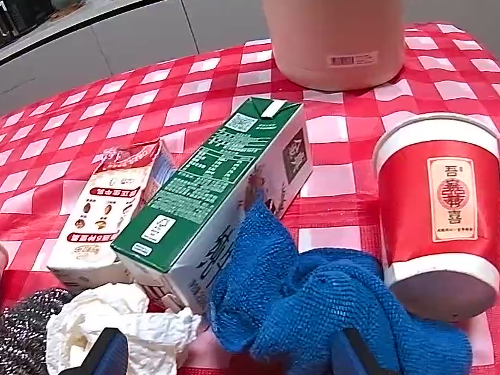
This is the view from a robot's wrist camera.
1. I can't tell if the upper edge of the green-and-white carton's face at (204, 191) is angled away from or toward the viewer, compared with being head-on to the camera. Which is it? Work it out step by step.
Normal (right, down, forward): (-0.17, -0.72, -0.67)
Result: Away
